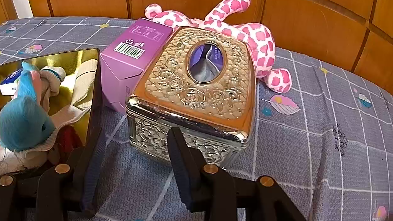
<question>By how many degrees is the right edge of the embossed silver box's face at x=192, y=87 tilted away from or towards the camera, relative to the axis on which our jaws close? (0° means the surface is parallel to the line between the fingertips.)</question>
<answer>Towards by 3°</answer>
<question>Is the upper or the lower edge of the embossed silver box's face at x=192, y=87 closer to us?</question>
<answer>Lower</answer>
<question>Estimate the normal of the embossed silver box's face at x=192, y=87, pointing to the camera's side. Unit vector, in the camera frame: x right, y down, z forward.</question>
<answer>[0.18, -0.61, -0.77]</answer>
